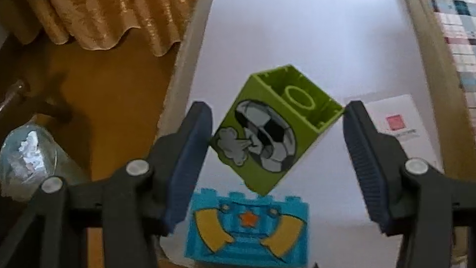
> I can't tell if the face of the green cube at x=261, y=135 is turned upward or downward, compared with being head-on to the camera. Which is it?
Down.
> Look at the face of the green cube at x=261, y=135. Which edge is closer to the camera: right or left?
Right.
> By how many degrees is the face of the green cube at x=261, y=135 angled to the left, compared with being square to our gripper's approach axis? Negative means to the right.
28
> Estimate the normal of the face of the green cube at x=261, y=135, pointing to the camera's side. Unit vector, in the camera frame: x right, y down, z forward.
[-0.55, 0.28, -0.79]
